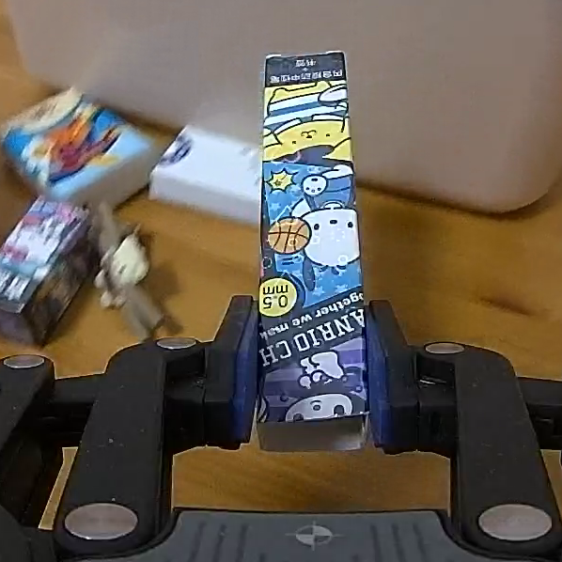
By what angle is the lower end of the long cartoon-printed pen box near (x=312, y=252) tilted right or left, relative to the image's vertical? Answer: Right by 2°.
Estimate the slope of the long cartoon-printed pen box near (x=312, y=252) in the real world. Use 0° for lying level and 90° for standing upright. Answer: 8°.
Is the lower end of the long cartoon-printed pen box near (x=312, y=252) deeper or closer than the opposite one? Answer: Closer.
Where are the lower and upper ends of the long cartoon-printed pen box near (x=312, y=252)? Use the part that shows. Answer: (x=317, y=450) and (x=306, y=52)
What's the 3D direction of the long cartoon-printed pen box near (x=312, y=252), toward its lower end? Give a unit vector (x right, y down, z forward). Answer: x=0.00, y=0.86, z=-0.52
